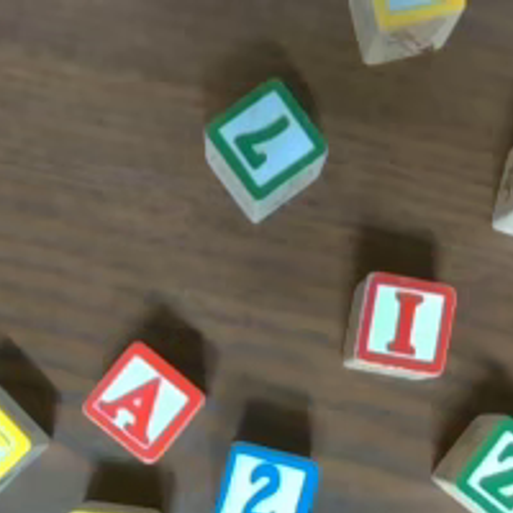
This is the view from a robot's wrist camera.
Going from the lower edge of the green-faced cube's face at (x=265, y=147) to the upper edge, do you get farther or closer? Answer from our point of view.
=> Farther
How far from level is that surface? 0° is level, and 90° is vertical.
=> 2°
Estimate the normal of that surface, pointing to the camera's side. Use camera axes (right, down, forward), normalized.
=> (0.01, -0.18, -0.98)
